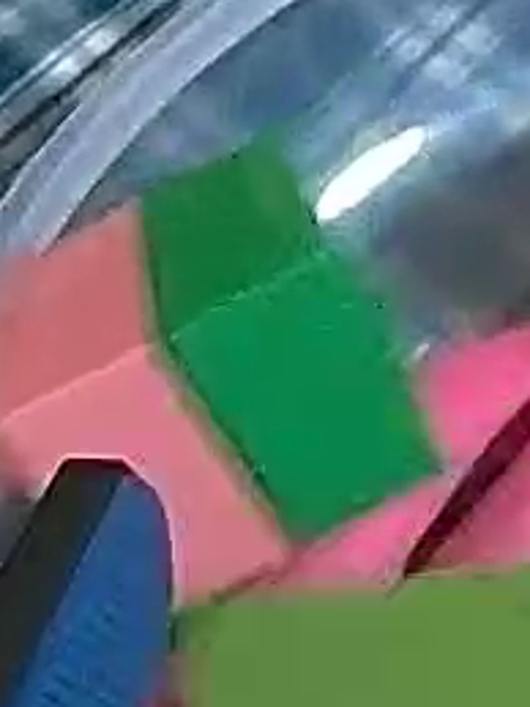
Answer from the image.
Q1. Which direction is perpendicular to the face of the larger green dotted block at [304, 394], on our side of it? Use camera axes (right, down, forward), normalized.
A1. (0.16, 0.45, -0.88)

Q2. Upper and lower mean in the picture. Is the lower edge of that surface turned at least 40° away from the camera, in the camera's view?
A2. No.

